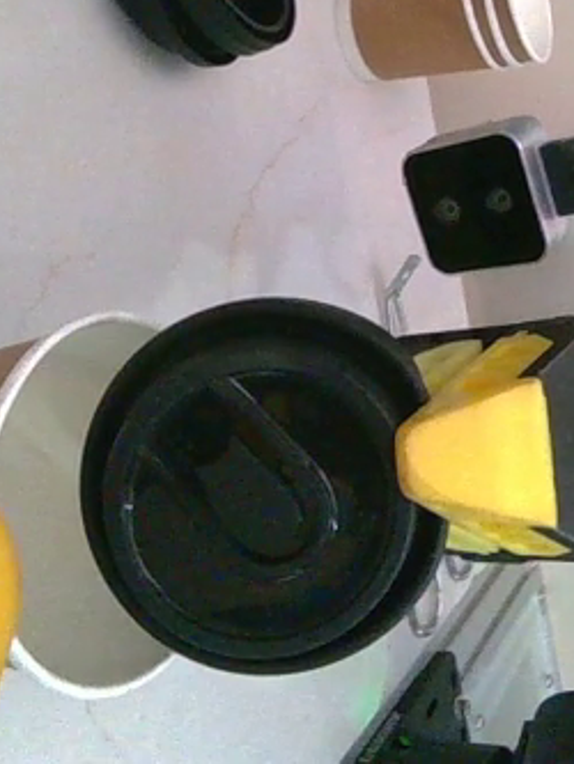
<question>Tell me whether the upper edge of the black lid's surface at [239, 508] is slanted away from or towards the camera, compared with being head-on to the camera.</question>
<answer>Towards</answer>
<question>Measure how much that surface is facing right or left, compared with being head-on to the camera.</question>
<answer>Left by 5 degrees</answer>
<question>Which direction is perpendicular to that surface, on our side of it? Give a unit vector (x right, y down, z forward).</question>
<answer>x=-0.05, y=0.19, z=-0.98</answer>
